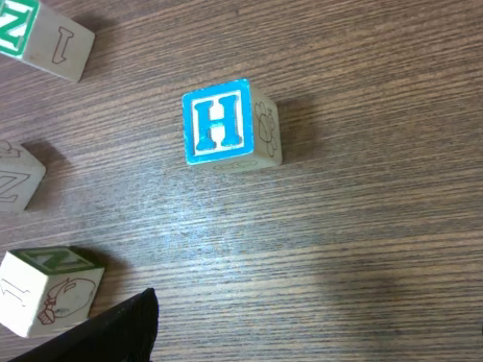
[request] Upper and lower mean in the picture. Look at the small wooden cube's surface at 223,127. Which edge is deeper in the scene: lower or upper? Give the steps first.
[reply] Normal (right, down, forward): (-0.45, -0.09, -0.89)
Result: Upper.
